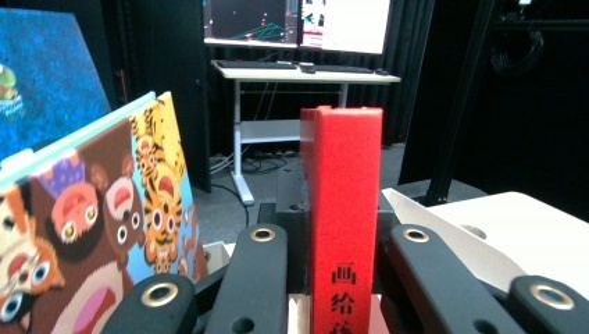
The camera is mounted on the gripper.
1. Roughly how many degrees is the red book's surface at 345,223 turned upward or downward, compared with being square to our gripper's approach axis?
8 deg upward
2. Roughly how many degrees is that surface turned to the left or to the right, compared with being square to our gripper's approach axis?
4 deg to the right
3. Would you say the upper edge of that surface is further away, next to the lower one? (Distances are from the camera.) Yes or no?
No
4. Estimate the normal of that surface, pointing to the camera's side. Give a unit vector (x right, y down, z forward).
[0.07, 0.16, -0.98]
